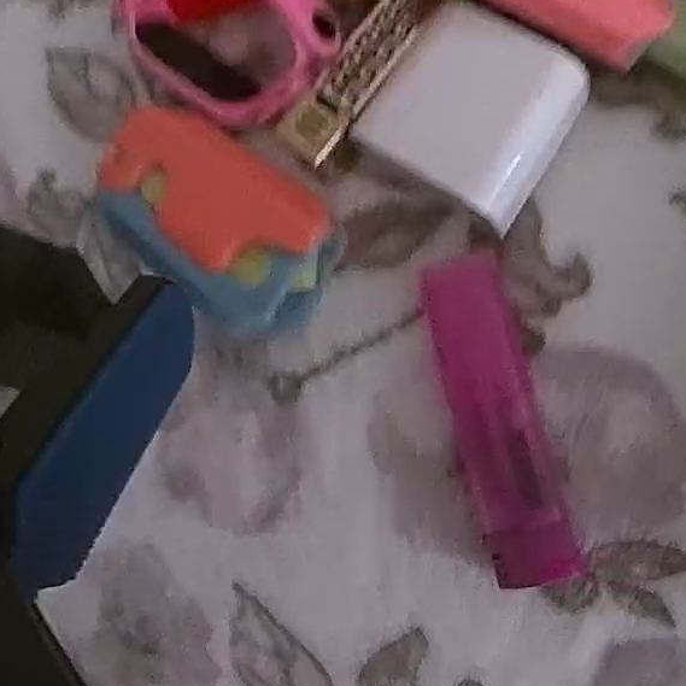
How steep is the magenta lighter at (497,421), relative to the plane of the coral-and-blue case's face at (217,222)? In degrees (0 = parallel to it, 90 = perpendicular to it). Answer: 5°
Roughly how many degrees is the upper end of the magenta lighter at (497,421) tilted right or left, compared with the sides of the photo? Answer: Left by 15°
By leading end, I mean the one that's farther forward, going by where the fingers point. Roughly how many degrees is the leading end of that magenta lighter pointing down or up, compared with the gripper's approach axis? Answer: Up by 45°
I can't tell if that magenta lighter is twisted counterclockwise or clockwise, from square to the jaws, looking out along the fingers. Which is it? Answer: Counterclockwise
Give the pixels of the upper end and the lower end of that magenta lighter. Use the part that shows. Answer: (452,250) and (546,589)
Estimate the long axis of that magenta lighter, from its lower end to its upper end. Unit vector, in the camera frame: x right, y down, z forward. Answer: (-0.19, -0.97, 0.18)
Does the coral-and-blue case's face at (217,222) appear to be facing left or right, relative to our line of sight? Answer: Left
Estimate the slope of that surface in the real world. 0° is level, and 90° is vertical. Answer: 4°
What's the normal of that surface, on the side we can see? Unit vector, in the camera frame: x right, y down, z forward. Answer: (-0.36, -0.02, -0.93)
